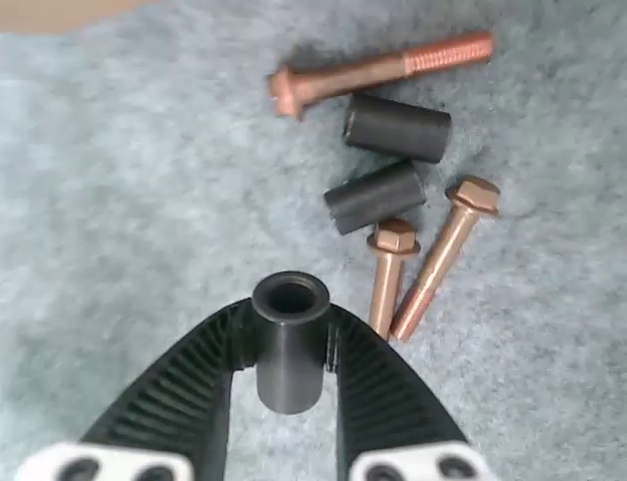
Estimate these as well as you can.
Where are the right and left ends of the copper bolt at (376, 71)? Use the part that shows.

(492, 43) and (271, 97)

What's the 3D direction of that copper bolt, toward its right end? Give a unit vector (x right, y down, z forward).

x=0.97, y=-0.23, z=-0.02

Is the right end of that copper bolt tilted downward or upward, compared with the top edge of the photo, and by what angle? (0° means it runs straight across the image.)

14° up

